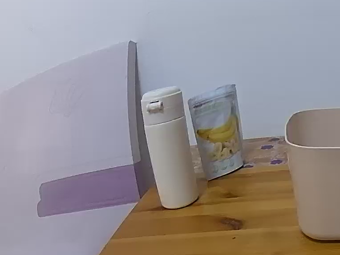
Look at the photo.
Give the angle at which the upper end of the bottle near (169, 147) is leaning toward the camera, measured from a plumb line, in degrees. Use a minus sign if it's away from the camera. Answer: 1
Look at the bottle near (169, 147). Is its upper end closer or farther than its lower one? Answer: Closer.
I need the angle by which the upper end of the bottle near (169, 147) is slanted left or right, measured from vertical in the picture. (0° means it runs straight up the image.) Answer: Left by 9 degrees.
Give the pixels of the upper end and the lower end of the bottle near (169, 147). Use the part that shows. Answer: (162, 88) and (181, 207)
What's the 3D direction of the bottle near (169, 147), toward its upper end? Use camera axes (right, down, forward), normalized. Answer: [-0.17, -0.96, -0.21]
